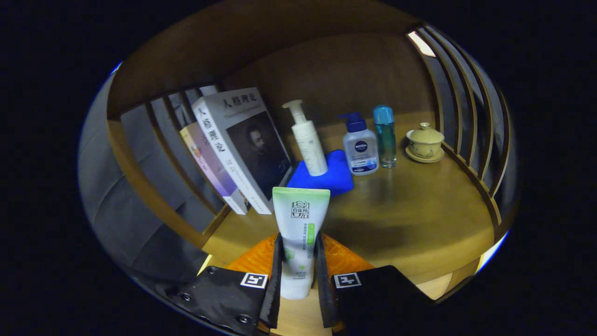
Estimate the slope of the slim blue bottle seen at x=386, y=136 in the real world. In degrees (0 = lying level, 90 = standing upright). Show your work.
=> Ends: upper x=381, y=105; lower x=388, y=168
Axis, lower to upper (right, down, forward): (-0.32, -0.82, -0.47)
Up: (-0.35, -0.80, -0.49)
Result: 88°
